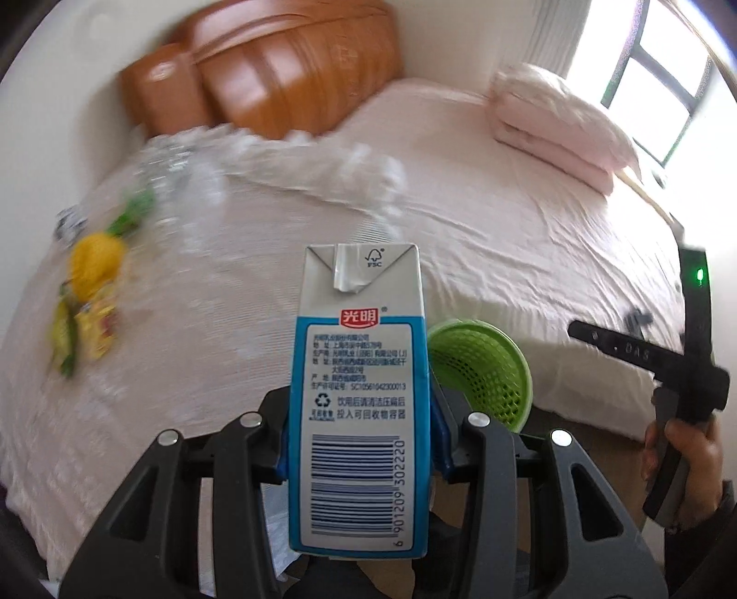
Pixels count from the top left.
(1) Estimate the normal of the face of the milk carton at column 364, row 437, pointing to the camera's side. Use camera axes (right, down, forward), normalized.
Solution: x=-0.02, y=-0.44, z=-0.90
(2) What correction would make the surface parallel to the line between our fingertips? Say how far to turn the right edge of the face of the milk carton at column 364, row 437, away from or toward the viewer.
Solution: Turn it away from the viewer by 3°
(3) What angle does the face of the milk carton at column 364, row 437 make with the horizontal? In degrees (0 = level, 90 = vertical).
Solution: 4°
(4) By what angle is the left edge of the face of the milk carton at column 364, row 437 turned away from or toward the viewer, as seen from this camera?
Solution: Away from the viewer by 2°
